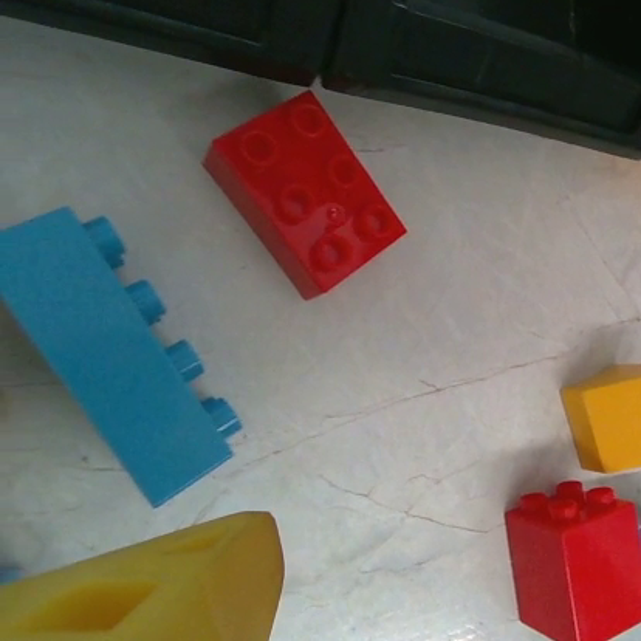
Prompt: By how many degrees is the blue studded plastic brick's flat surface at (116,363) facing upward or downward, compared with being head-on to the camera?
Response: 2 deg up.

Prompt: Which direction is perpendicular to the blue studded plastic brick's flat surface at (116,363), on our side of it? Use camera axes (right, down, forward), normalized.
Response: [0.28, -0.09, -0.95]

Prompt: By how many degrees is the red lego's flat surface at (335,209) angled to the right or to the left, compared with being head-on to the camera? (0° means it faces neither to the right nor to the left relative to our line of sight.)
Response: 18 deg right.

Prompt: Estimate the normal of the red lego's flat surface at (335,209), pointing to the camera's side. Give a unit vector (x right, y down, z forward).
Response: [0.28, -0.04, -0.96]

